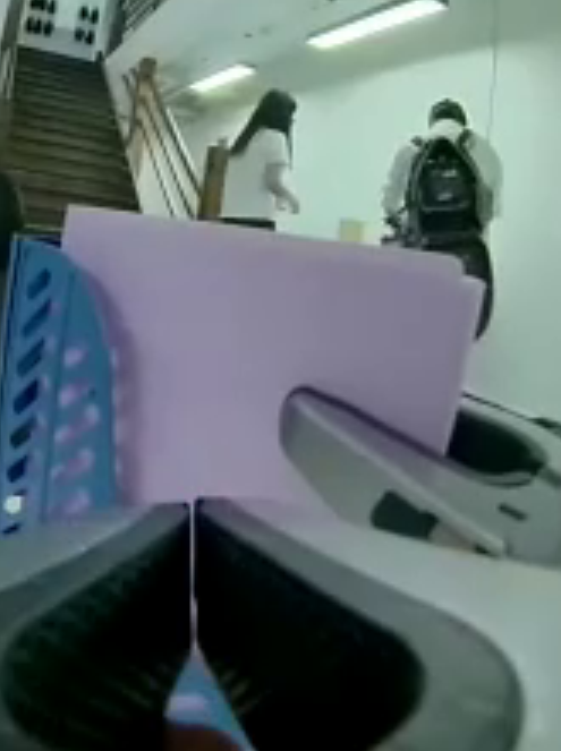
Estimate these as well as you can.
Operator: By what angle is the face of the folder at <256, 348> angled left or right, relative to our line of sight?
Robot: 28° left
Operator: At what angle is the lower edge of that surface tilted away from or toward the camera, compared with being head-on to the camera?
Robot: 6° away from the camera
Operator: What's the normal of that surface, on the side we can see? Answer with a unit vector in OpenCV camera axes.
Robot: (-0.43, 0.13, -0.89)
